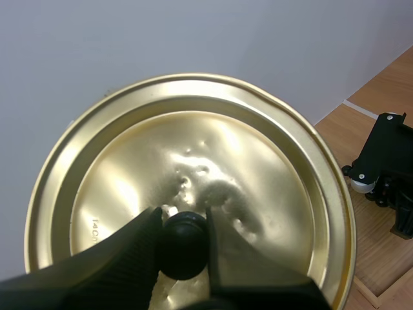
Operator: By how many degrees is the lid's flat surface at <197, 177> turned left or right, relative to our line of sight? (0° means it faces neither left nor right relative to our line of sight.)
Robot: 5° left.
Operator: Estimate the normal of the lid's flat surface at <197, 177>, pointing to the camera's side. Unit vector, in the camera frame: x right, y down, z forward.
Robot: x=-0.06, y=-0.08, z=-0.99
